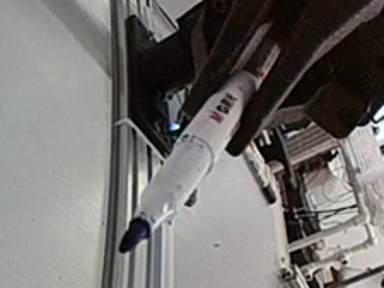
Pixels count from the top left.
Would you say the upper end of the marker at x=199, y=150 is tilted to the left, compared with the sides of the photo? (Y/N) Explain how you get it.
Ends: upper x=270, y=42; lower x=120, y=251
Result: N

